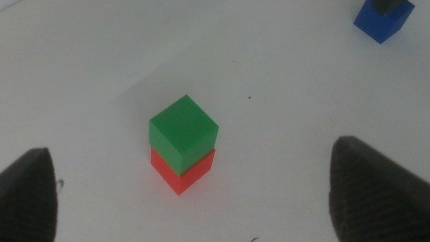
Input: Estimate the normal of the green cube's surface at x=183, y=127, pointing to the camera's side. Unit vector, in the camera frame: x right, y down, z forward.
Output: x=0.08, y=-0.43, z=-0.90
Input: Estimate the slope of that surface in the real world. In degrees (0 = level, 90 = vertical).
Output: 5°
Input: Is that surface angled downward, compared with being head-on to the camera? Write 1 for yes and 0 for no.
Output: 0
